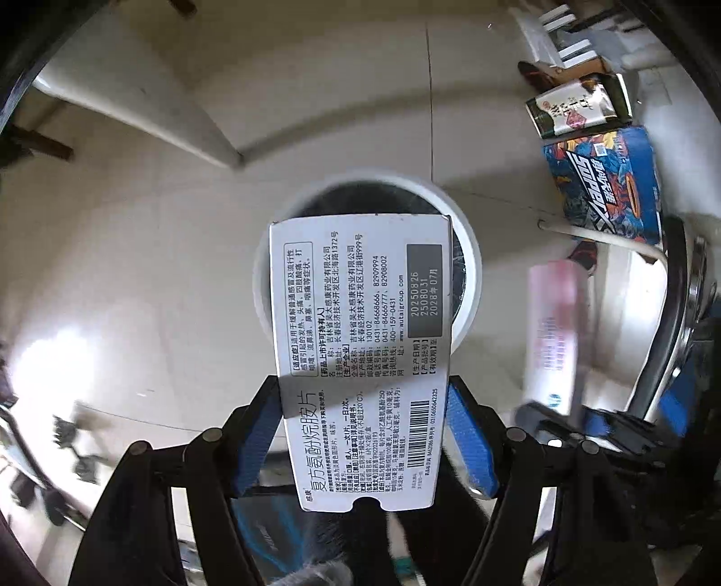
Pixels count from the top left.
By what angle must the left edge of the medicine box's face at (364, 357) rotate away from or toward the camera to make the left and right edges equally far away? 0 deg
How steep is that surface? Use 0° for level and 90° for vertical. 11 deg
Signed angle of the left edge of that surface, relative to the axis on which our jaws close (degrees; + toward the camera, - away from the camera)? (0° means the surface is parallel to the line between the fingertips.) -1
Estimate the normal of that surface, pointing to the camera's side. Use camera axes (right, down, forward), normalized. x=-0.01, y=0.06, z=-1.00
